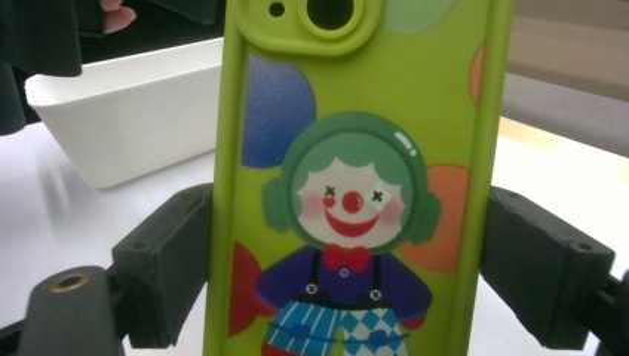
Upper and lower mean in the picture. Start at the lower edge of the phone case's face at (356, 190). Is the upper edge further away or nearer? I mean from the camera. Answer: Nearer
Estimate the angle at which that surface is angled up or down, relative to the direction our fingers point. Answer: 11° up
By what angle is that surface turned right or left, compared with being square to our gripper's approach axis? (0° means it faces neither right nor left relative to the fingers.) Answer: 2° left
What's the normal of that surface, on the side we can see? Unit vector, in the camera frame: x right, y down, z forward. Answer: [-0.02, 0.10, -0.99]
